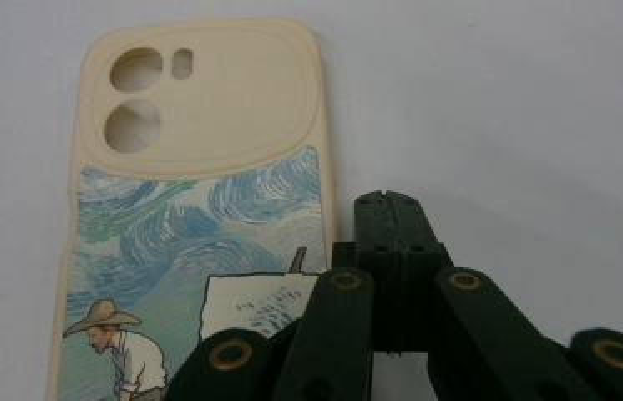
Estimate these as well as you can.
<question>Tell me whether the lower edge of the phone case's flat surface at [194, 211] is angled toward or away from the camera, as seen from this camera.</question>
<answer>toward the camera</answer>
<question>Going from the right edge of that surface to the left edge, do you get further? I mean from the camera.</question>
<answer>yes</answer>
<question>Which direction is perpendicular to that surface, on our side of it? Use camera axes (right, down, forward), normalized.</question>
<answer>[-0.08, -0.30, -0.95]</answer>
